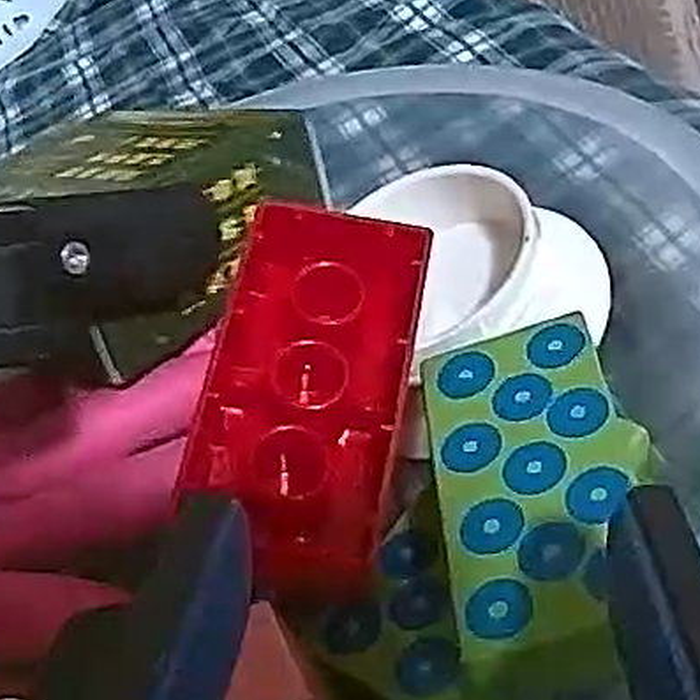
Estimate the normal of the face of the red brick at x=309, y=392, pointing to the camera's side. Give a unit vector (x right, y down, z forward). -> [0.00, -0.51, -0.86]
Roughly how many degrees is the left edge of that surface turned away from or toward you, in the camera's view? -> away from me by 2 degrees
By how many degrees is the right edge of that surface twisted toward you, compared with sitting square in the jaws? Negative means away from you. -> -3
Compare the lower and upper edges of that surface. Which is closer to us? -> the lower edge
